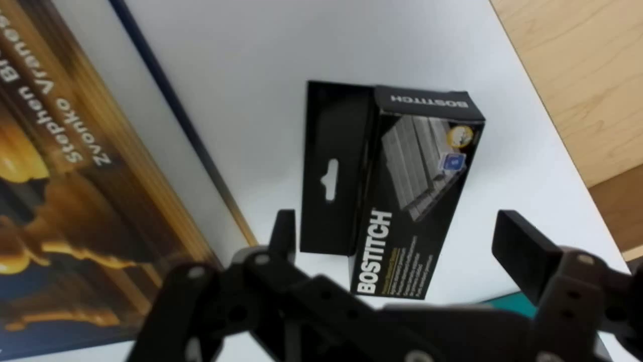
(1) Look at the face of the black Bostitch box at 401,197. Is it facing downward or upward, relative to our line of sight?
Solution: downward
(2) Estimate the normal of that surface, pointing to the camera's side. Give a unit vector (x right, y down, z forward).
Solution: [-0.08, 0.53, -0.84]
